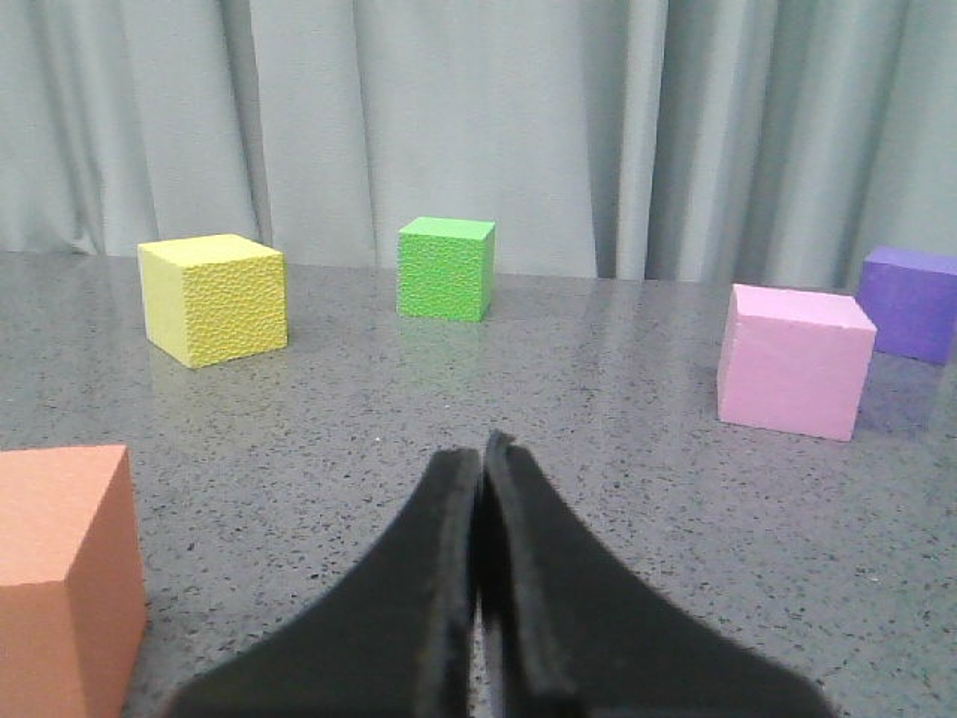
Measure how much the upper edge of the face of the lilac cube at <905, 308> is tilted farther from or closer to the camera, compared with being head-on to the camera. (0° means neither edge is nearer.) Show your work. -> Normal (right, down, forward): [-0.58, 0.29, -0.76]
Result: closer by 14°
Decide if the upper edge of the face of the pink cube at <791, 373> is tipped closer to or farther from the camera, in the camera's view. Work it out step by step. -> Normal (right, down, forward): [-0.29, 0.35, -0.89]
Result: closer
